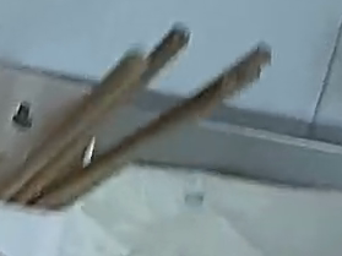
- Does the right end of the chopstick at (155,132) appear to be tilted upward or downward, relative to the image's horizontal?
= up
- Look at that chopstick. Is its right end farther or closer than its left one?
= closer
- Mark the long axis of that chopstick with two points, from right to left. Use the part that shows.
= (271,52) and (36,210)
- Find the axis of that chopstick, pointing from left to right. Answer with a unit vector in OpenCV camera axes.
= x=0.69, y=-0.45, z=-0.57
